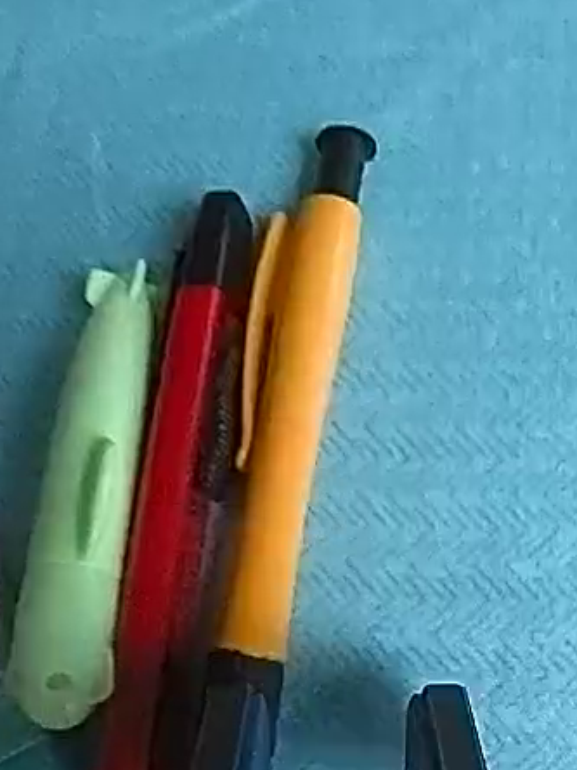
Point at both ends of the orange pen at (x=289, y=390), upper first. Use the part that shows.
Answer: (x=334, y=123) and (x=246, y=657)
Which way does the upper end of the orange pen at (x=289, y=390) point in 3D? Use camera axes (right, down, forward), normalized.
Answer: x=0.15, y=-0.92, z=0.35
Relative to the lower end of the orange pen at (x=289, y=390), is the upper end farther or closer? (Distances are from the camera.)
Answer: Farther
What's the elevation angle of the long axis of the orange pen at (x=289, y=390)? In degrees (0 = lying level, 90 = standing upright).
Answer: 0°
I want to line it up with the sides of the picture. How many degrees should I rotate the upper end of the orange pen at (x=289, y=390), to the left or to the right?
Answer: Turn it 9° to the left
